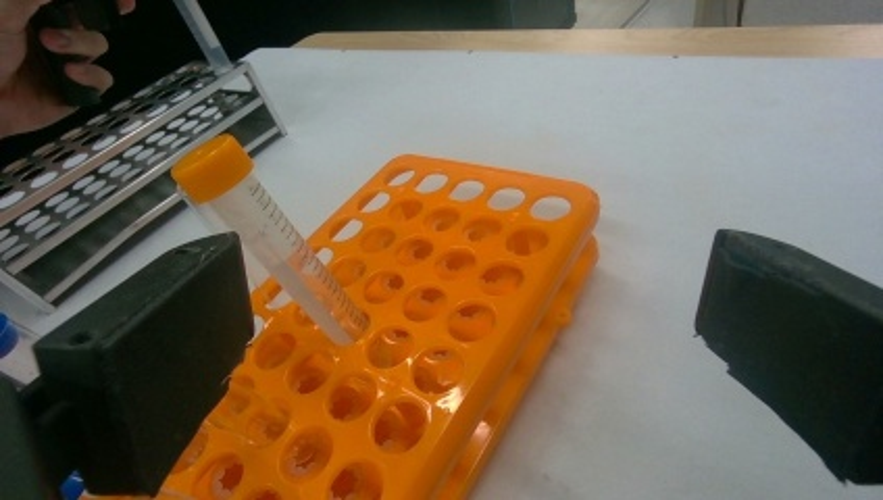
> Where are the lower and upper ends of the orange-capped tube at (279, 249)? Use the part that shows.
(355, 338) and (194, 150)
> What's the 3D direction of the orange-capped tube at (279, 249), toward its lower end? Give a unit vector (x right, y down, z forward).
(0.39, 0.70, 0.60)
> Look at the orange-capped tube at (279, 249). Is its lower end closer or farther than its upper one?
farther
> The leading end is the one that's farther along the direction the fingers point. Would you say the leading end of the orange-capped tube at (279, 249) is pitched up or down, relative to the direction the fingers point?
down
